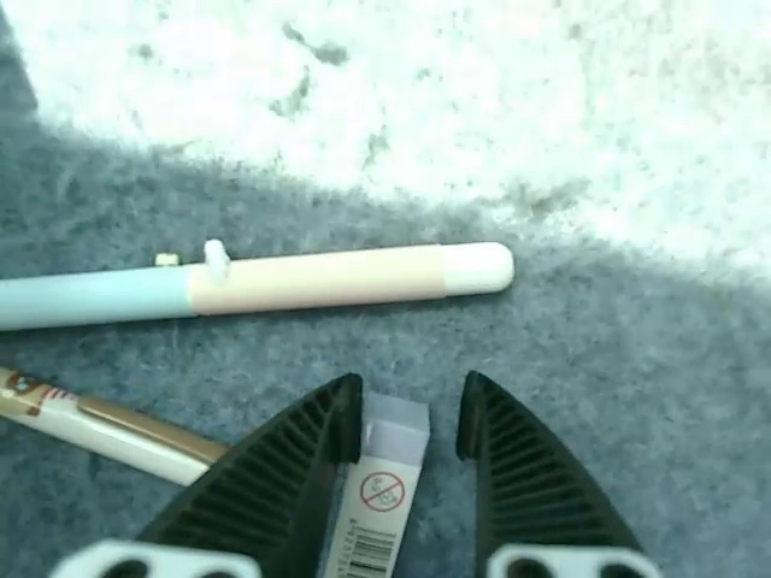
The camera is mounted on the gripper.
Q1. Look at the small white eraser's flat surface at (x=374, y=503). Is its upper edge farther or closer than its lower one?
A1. Closer.

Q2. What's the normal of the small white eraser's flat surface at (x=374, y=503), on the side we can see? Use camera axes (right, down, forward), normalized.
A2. (-0.10, 0.16, -0.98)

